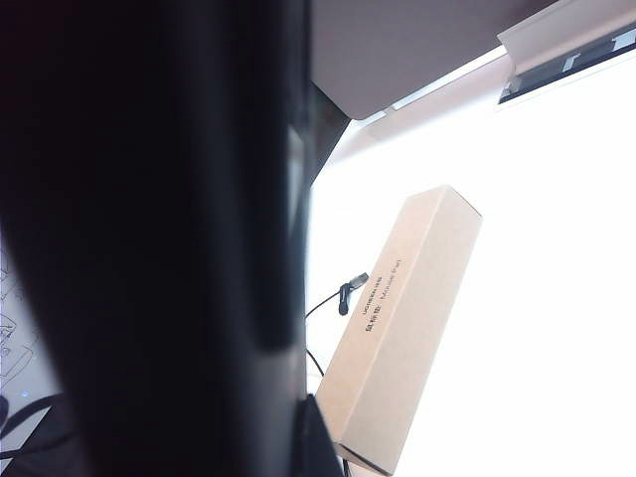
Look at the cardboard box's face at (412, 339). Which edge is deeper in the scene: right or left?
Right
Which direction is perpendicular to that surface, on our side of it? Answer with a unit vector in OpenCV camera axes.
(0.52, -0.16, -0.84)
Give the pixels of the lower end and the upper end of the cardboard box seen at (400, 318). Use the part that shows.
(345, 458) and (453, 188)
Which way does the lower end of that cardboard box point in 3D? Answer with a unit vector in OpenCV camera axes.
(-0.43, 0.80, -0.42)
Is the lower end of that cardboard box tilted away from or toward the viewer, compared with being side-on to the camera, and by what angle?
22° toward
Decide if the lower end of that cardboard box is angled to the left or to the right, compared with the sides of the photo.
Left
